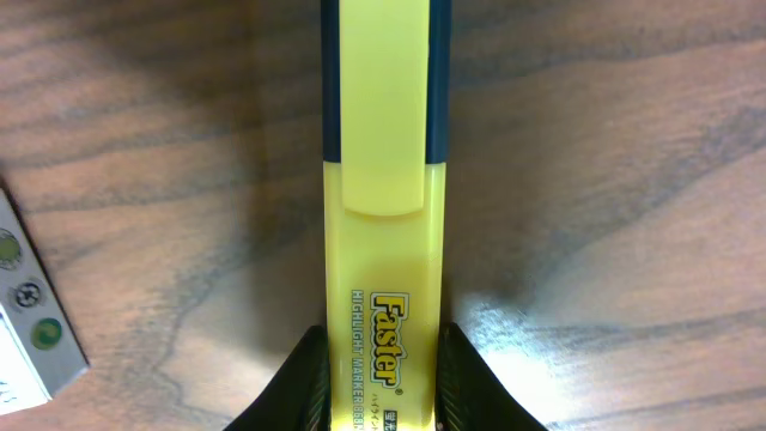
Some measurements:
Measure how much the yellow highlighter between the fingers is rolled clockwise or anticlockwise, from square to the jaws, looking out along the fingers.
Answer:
1° anticlockwise.
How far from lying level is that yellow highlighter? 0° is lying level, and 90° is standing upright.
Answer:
1°.
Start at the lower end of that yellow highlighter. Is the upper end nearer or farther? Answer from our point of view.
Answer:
Nearer.
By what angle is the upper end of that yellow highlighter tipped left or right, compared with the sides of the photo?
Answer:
1° left.
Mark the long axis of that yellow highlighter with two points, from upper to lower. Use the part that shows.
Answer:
(382, 0) and (389, 430)
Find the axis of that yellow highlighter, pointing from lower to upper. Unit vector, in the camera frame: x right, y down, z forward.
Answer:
[-0.02, -0.96, -0.27]
